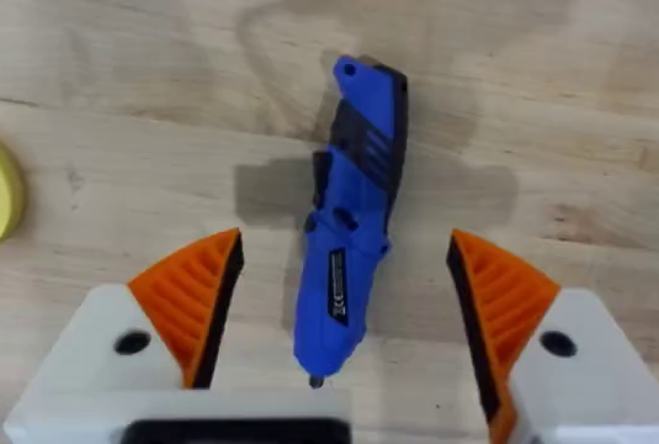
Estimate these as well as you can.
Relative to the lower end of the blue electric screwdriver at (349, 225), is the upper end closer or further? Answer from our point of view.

Closer.

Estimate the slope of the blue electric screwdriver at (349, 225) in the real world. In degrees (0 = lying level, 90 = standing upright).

3 degrees.

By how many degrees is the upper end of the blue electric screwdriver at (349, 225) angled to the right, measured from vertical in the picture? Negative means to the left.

13

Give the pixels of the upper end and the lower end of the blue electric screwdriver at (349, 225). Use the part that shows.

(386, 64) and (311, 387)

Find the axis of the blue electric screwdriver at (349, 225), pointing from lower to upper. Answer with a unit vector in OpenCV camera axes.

[0.21, -0.95, -0.24]

